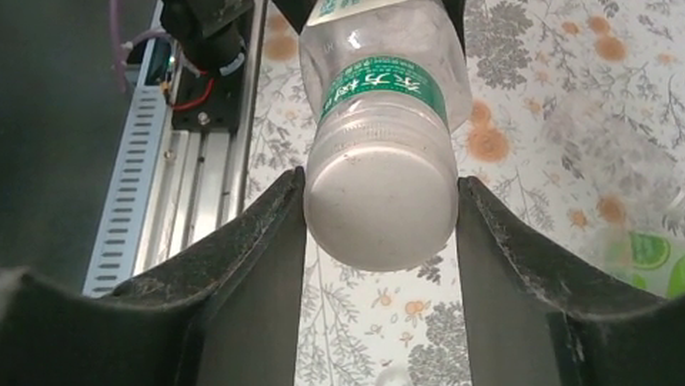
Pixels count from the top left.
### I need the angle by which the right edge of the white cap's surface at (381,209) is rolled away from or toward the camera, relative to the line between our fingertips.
away from the camera by 3 degrees

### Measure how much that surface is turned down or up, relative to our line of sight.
down by 34 degrees

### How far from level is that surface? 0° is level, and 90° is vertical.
58 degrees

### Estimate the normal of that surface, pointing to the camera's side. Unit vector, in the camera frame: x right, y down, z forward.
x=-0.03, y=0.53, z=-0.84

